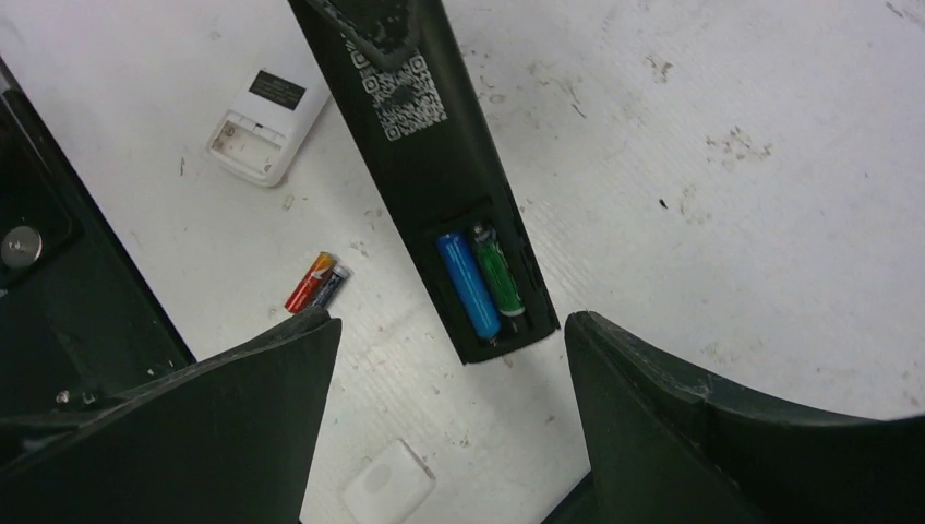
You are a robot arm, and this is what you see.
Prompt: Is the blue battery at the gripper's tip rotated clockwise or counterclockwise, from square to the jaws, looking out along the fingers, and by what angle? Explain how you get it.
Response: Ends: upper <446, 233>; lower <494, 339>
Axis, lower to upper (right, down, forward): (-0.38, -0.84, -0.38)
Fingers: (-0.01, -0.77, 0.64)
Result: Counterclockwise by 25 deg.

